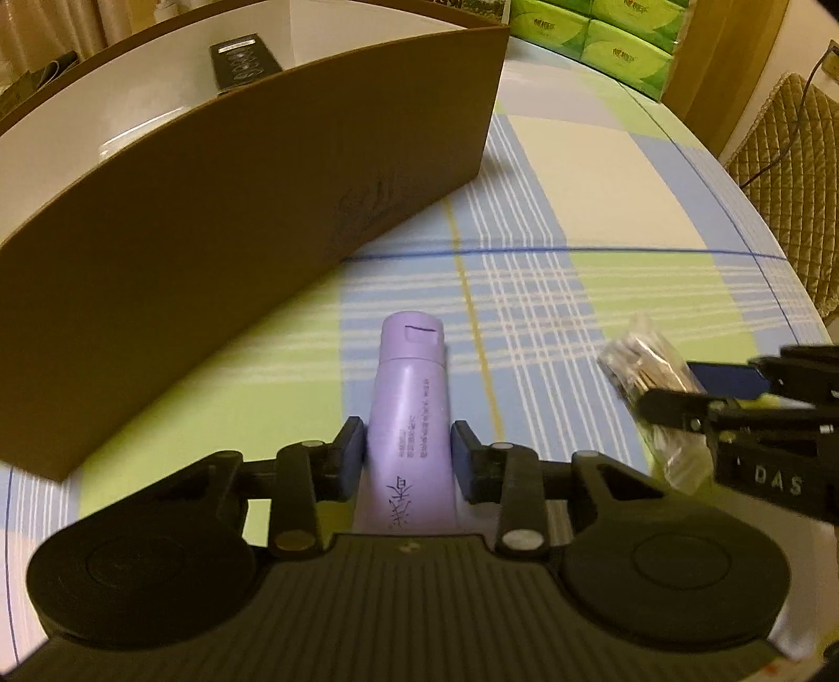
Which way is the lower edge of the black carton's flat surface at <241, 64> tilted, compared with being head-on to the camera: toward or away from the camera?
toward
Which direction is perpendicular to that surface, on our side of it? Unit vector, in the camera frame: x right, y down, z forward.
(0.09, -0.47, -0.88)
